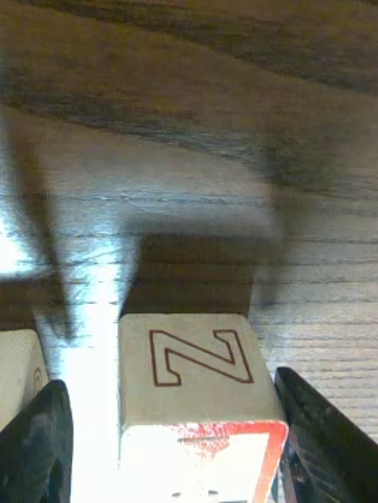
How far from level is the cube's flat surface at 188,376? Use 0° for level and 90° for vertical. 85 degrees
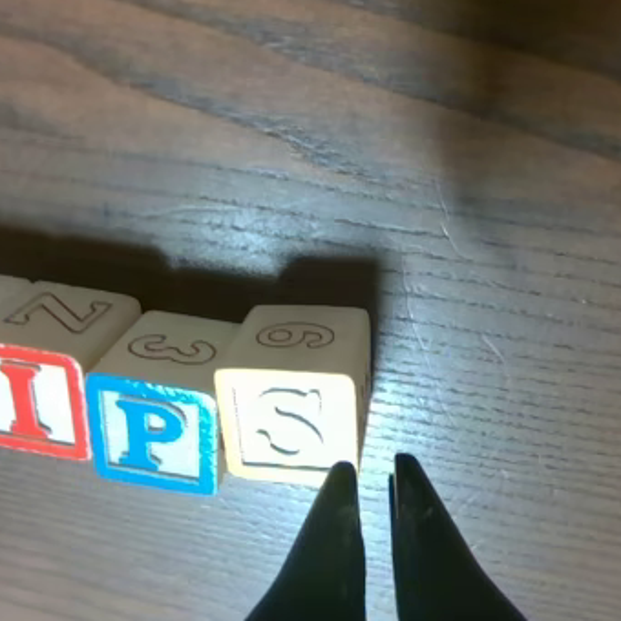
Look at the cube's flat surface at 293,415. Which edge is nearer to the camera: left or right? right
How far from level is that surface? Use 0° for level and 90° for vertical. 2 degrees
